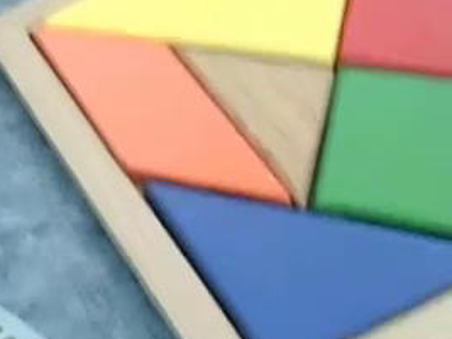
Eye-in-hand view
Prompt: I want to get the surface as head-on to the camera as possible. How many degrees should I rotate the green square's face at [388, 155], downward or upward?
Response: turn it 28° downward

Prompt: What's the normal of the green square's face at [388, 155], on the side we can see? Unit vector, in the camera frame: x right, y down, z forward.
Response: x=0.07, y=-0.45, z=-0.89

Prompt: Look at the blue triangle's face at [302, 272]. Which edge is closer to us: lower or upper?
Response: the lower edge

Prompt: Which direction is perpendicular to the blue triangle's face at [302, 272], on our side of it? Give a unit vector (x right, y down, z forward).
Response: x=0.04, y=-0.43, z=-0.90

